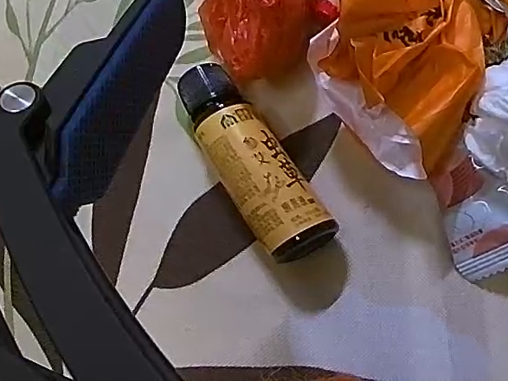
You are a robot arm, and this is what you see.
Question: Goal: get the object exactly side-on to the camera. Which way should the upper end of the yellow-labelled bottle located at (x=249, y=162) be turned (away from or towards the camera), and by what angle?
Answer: Turn it 24 degrees towards the camera.

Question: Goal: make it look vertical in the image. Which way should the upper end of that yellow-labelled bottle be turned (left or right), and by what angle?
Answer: Turn it 33 degrees right.

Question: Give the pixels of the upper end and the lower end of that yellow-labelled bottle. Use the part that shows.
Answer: (x=193, y=68) and (x=313, y=251)

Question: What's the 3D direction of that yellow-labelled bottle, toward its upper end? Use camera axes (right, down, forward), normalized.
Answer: (-0.48, -0.81, 0.34)

